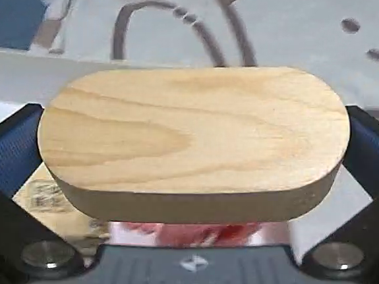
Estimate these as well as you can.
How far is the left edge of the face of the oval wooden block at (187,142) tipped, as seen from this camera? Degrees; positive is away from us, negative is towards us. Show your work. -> Normal (right, down, forward): (-0.03, -0.62, -0.78)
Result: 2
